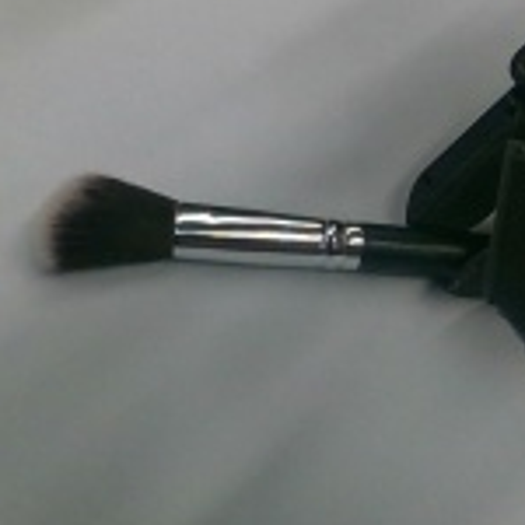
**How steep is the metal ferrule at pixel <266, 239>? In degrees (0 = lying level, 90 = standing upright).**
0 degrees

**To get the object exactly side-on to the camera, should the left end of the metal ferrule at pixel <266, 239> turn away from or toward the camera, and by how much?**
Turn it 6 degrees away from the camera

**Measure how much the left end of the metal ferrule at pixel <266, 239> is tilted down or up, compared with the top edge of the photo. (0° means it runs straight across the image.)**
5 degrees up

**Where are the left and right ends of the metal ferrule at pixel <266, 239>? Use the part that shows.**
<174, 231> and <361, 247>

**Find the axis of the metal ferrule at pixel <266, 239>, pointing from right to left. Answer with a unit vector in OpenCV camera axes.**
x=-0.99, y=-0.08, z=-0.10

